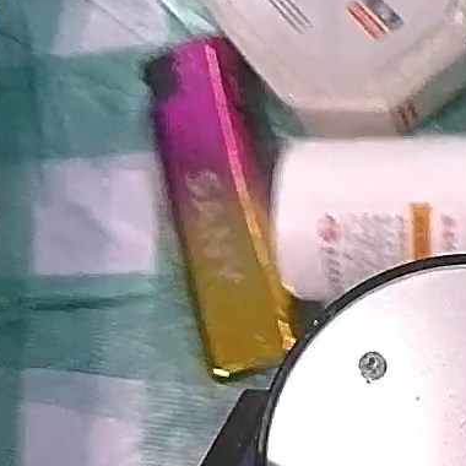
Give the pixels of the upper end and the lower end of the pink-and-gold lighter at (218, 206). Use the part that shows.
(184, 41) and (260, 370)

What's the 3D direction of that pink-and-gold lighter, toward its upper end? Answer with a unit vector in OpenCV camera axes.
[-0.23, -0.93, 0.30]

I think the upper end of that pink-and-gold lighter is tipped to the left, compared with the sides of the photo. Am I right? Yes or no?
yes

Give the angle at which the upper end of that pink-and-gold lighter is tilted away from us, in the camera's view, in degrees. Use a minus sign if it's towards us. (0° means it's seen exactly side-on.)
21

